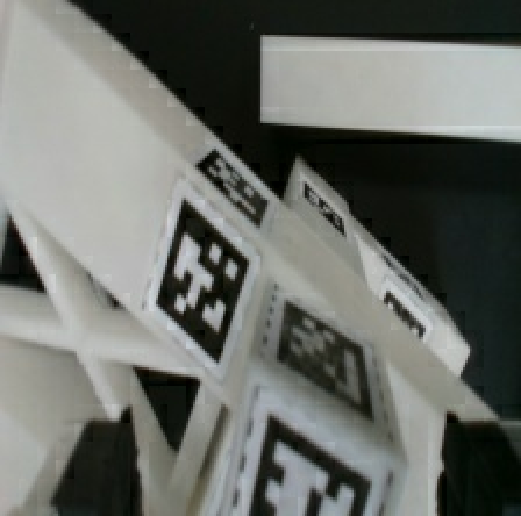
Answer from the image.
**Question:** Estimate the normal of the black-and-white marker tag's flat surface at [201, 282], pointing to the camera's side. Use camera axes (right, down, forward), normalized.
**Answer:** [-0.14, 0.27, -0.95]

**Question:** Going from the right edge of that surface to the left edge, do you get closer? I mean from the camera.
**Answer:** No.

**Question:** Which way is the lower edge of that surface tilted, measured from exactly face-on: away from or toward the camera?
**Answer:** Away from the camera.

